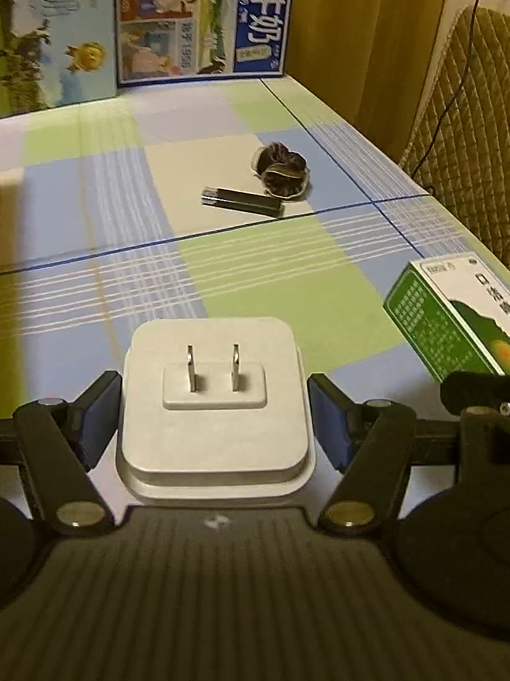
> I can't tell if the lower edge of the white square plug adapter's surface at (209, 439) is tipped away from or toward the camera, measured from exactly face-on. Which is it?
Toward the camera.
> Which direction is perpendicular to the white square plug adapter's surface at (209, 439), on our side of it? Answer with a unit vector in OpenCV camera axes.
x=0.04, y=-0.59, z=-0.81
